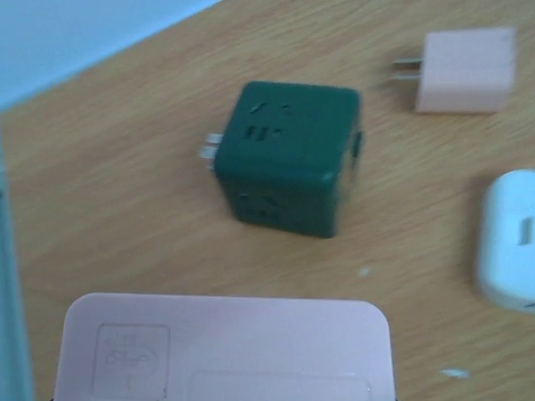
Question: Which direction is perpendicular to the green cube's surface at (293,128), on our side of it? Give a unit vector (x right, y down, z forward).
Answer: x=-0.15, y=-0.51, z=-0.85

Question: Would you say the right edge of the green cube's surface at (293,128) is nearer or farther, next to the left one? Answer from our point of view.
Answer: Nearer.

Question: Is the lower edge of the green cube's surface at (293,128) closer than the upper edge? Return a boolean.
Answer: True

